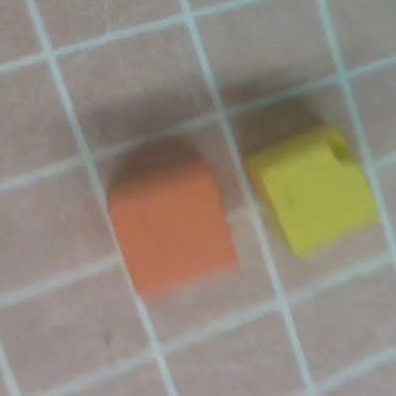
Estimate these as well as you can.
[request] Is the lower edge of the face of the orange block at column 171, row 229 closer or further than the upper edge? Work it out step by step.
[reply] Normal (right, down, forward): x=0.10, y=0.21, z=-0.97
Result: Further
